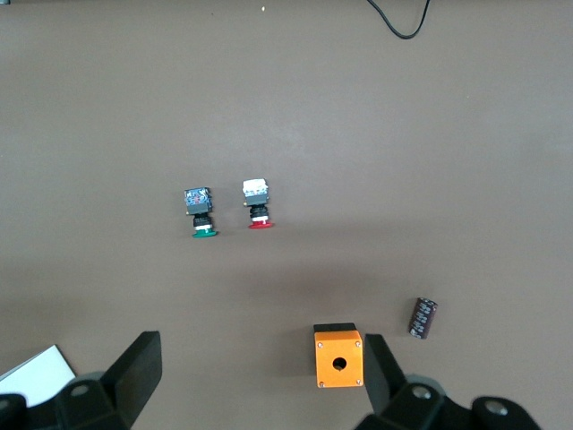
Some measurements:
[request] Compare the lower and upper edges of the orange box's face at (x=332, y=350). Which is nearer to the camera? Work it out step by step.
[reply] Normal (right, down, forward): x=-0.04, y=0.09, z=-1.00
Result: the upper edge
